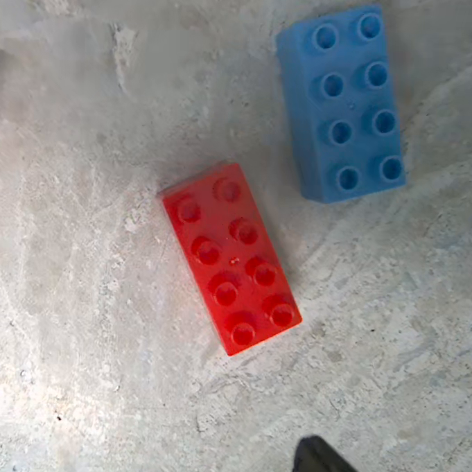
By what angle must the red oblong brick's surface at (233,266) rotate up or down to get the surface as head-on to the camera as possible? turn it 12° up
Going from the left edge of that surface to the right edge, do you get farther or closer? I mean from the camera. farther
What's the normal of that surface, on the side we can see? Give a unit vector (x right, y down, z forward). [0.31, 0.15, -0.94]
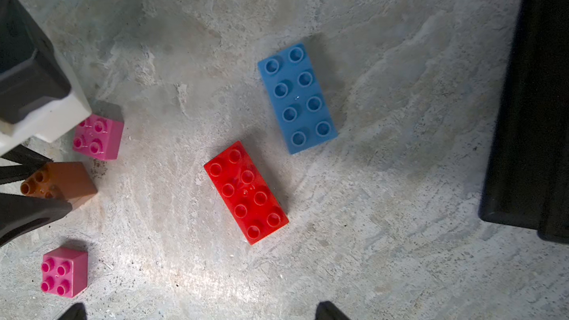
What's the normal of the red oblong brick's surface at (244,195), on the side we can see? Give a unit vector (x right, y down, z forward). [0.08, 0.02, -1.00]
